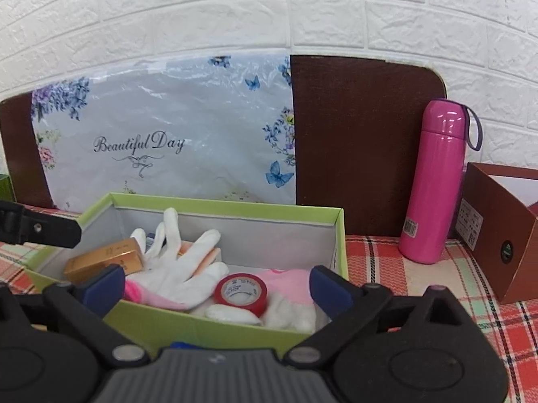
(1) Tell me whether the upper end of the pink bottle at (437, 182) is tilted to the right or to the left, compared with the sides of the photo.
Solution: Right
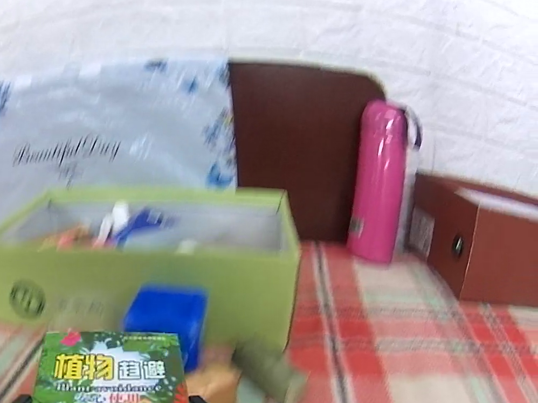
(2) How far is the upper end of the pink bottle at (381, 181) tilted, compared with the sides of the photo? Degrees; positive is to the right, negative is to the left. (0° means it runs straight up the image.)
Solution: 5
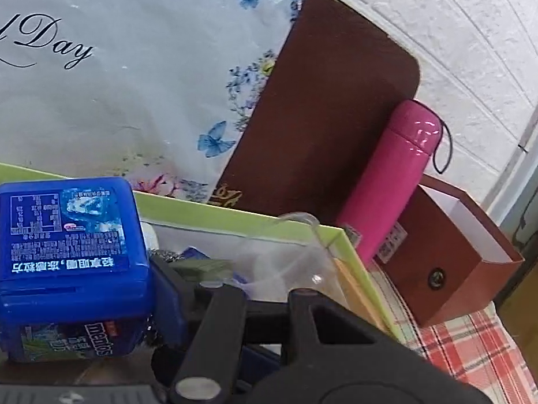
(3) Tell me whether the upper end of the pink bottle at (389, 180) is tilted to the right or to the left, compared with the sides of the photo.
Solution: Right
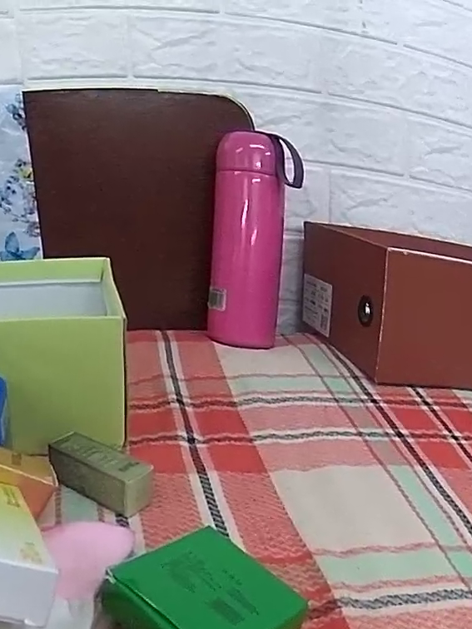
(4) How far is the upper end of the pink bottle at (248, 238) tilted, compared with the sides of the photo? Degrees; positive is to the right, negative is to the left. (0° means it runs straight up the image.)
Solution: 6
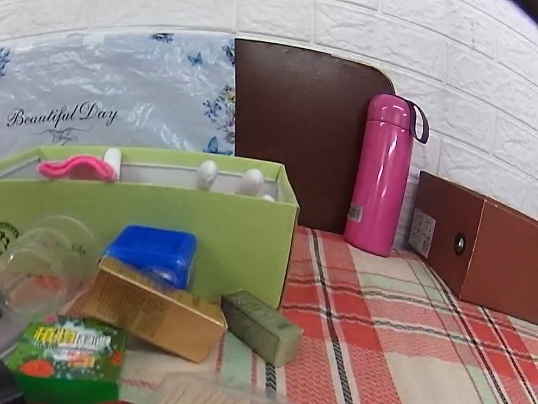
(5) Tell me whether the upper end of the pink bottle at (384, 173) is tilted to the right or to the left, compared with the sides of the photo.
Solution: Right
